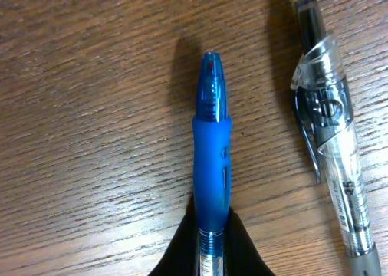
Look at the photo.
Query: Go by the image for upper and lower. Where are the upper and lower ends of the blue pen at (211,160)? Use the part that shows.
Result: (212,52) and (211,275)
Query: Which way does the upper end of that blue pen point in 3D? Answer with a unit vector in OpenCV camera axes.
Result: x=-0.02, y=-0.95, z=-0.32
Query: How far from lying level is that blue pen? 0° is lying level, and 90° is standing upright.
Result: 8°
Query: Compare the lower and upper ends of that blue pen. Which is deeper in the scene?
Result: Lower
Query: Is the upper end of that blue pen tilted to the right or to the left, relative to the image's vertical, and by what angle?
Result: 0°
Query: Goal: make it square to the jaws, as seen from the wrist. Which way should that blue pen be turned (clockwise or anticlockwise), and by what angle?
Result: 0°
